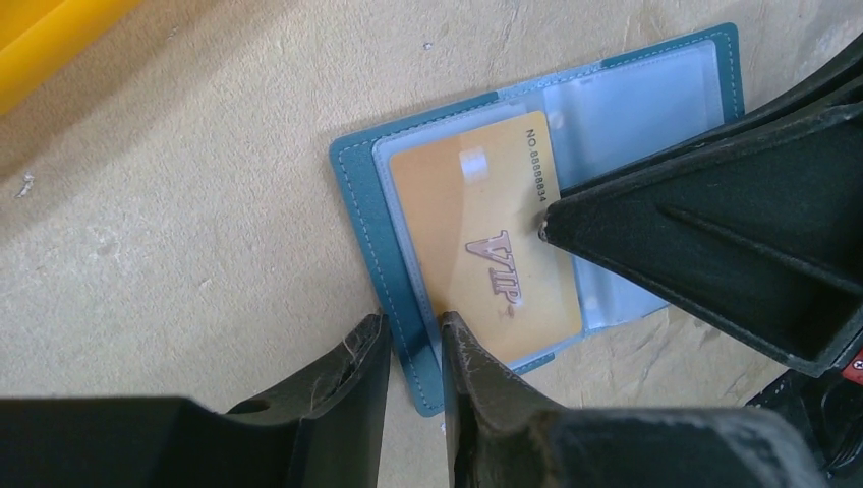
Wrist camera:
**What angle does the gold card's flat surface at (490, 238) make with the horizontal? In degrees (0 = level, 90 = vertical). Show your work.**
Normal (right, down, forward): [0.22, 0.19, -0.96]
Up: [0.31, 0.20, -0.93]
Result: 5°

